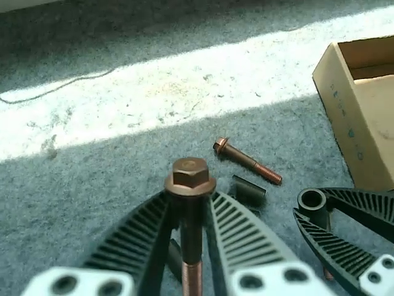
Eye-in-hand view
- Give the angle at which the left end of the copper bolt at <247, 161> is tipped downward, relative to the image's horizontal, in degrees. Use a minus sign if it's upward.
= -31
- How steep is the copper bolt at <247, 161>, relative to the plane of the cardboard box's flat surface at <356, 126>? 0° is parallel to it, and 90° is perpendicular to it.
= 49 deg
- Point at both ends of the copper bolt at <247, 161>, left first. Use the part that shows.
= <215, 142> and <281, 182>
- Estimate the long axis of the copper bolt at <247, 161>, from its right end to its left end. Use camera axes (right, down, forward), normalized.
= (-0.85, -0.51, 0.14)
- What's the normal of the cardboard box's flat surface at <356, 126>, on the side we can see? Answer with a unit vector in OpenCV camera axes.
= (-0.99, 0.14, -0.07)
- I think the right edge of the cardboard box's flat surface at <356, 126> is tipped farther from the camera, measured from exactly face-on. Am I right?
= no
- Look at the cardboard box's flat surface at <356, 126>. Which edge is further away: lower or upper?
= lower
